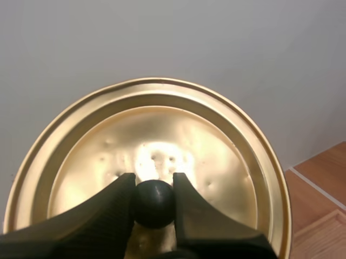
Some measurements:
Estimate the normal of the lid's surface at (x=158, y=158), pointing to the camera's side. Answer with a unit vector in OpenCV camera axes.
(0.04, -0.24, -0.97)

